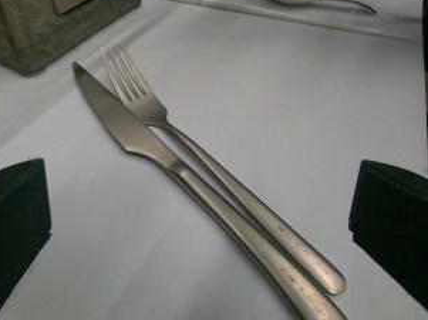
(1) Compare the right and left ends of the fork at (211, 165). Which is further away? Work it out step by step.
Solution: Ends: right (343, 290); left (95, 55)
Axis, left to right (right, down, forward): x=0.68, y=0.64, z=-0.35
Result: left
